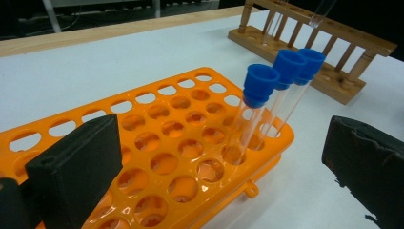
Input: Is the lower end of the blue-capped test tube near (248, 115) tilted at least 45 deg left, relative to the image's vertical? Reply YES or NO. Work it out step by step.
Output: Ends: lower (229, 163); upper (266, 65)
Result: NO
